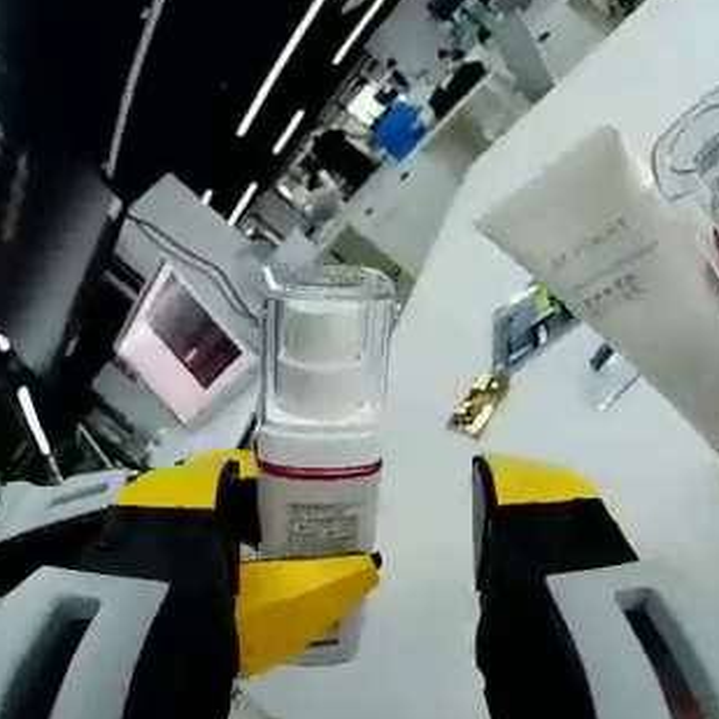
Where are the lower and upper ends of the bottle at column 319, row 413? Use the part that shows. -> column 311, row 561 and column 329, row 265
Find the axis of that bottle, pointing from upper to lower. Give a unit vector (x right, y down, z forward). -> (-0.08, 0.96, 0.28)
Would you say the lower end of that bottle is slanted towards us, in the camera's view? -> No
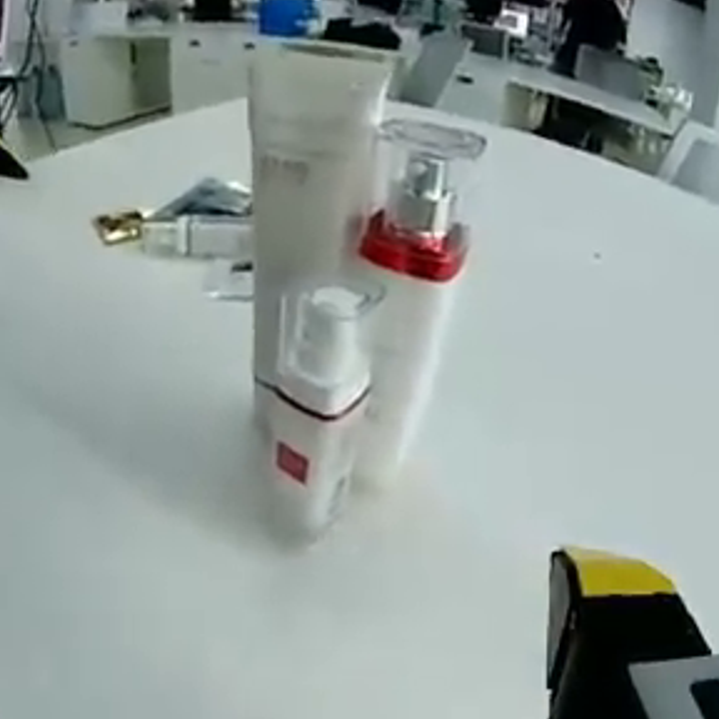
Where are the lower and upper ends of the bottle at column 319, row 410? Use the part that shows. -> column 302, row 537 and column 333, row 283
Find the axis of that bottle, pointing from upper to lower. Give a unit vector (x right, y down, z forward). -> (-0.12, 0.85, 0.52)
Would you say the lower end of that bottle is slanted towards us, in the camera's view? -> No
